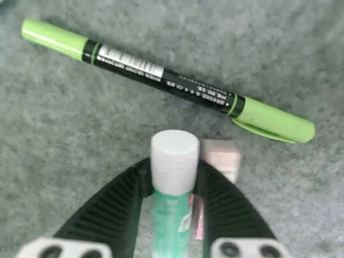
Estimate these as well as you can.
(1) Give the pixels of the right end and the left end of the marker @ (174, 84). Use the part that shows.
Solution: (312, 138) and (22, 25)
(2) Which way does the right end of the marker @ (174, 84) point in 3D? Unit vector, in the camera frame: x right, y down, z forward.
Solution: (0.93, 0.33, 0.14)
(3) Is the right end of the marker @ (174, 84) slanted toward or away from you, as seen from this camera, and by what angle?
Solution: away by 7°
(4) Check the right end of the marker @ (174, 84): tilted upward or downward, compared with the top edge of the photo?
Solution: down
